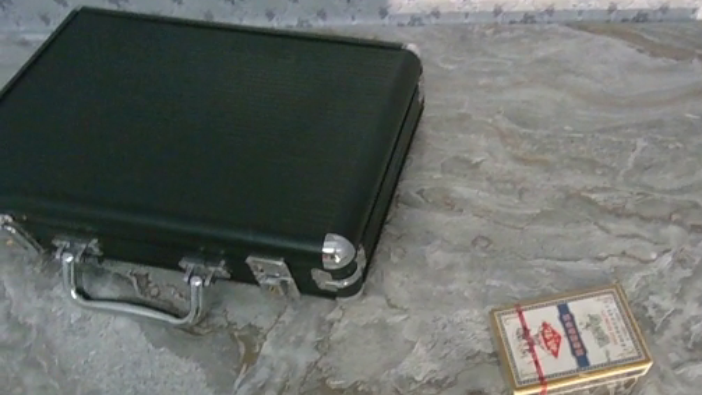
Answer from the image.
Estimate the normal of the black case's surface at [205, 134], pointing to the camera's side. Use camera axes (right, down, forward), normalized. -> [-0.16, -0.65, -0.74]
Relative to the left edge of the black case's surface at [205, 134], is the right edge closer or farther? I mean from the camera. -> closer
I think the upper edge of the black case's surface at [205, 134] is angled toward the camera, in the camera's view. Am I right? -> no
